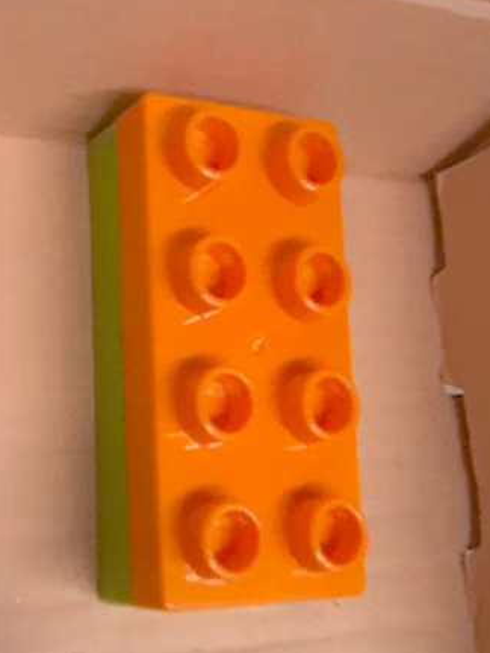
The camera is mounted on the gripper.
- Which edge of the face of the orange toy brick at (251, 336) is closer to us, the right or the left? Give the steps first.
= Normal (right, down, forward): x=0.48, y=-0.22, z=-0.85
Result: left
